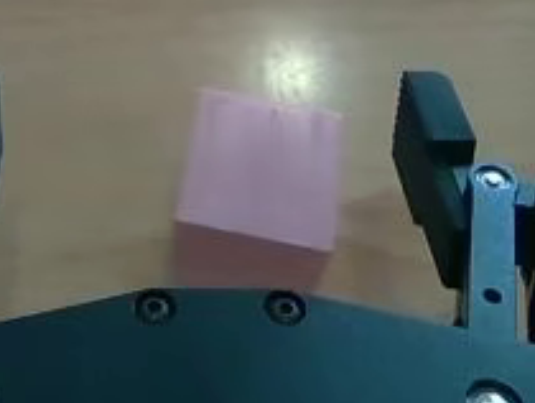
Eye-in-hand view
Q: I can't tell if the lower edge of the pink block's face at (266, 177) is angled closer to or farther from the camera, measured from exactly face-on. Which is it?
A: Closer
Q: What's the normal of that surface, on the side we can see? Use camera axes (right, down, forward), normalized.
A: [0.13, -0.48, -0.87]
